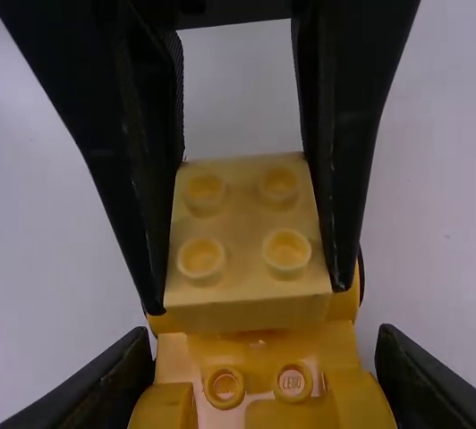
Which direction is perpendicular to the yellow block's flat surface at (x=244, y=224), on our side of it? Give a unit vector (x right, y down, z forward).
(-0.08, -0.48, -0.87)
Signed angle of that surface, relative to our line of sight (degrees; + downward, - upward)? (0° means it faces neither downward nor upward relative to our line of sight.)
-27
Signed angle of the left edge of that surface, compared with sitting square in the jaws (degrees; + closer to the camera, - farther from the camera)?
0
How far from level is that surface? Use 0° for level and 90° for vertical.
5°
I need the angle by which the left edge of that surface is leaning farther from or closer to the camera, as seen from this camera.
4° farther
